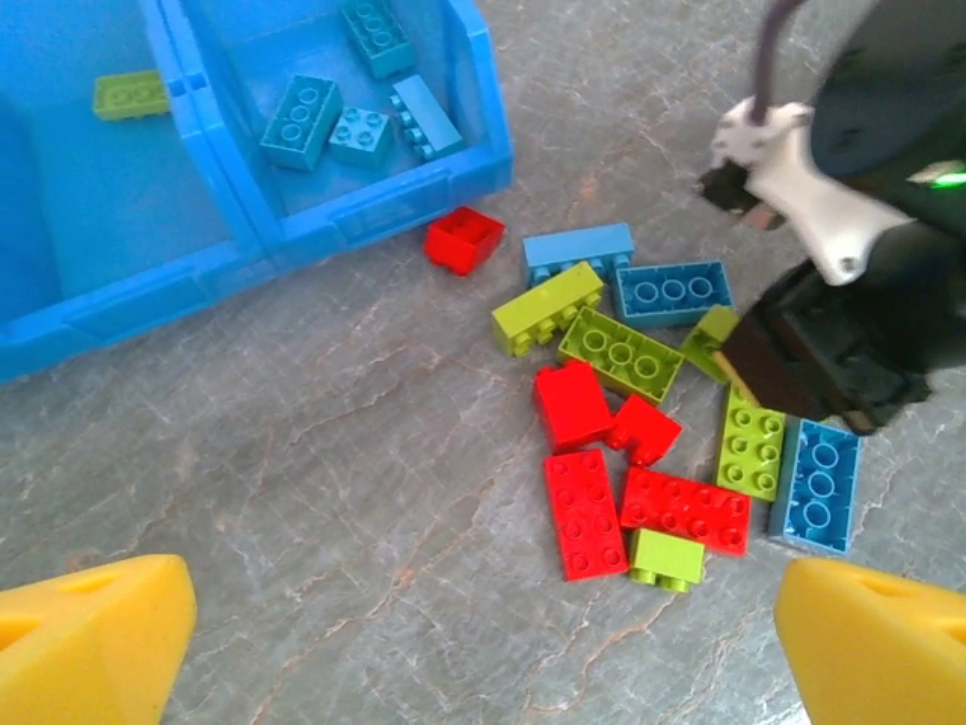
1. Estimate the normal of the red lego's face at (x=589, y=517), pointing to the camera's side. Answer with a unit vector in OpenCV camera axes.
(-0.04, -0.37, -0.93)
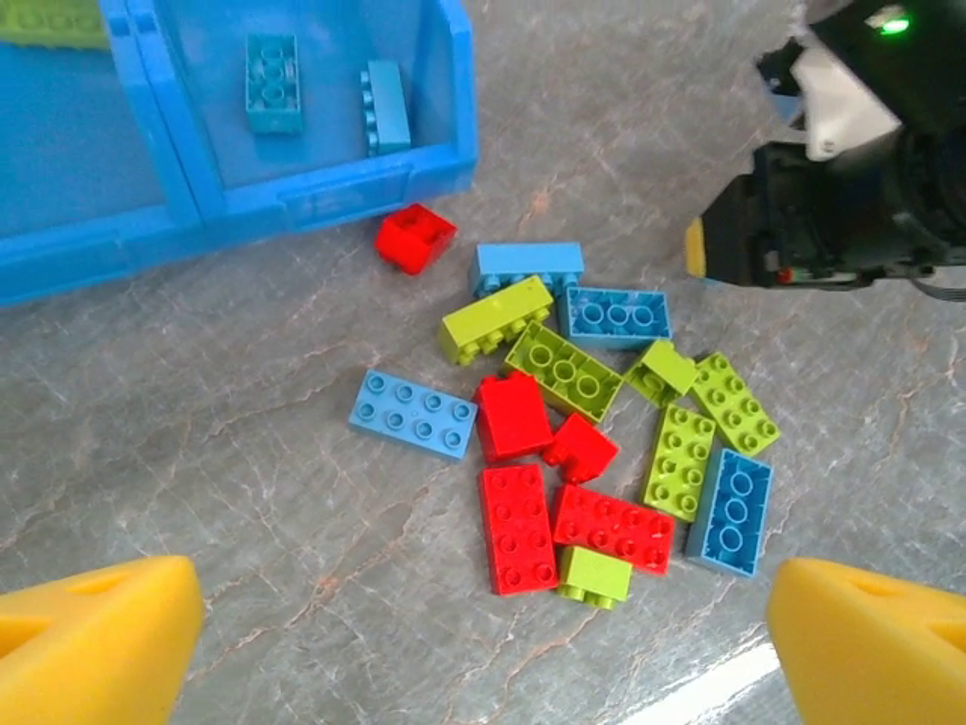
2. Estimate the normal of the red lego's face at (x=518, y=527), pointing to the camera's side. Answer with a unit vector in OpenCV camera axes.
(0.16, -0.34, -0.93)
